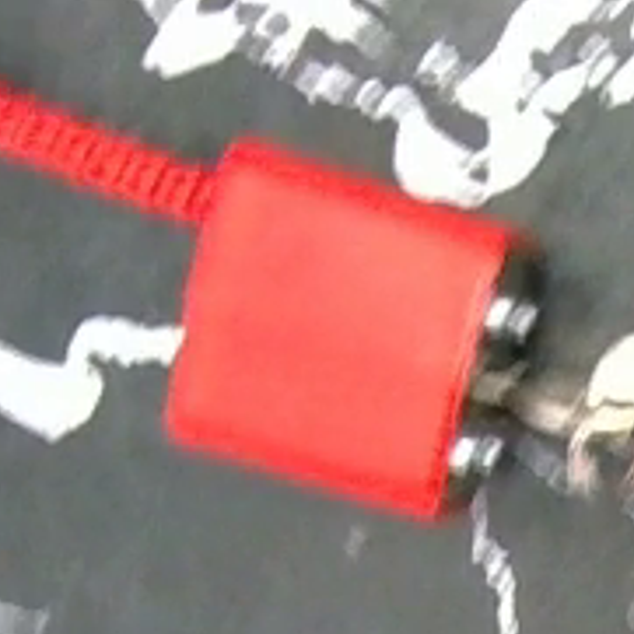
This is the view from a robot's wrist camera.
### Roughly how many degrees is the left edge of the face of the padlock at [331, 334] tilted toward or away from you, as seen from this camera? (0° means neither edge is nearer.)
19 deg away

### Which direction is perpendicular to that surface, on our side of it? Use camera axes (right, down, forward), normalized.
[-0.32, -0.04, -0.95]

